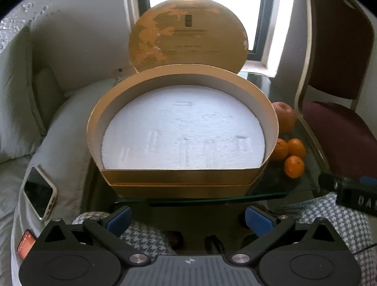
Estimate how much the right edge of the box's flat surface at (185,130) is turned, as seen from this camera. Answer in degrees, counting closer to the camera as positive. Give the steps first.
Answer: Normal (right, down, forward): [-0.01, -0.63, -0.78]
Result: 2
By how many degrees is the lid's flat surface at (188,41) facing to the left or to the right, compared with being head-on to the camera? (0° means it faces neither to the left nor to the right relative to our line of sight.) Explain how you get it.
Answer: Normal (right, down, forward): [-0.02, 0.14, -0.99]
Result: Left by 1 degree
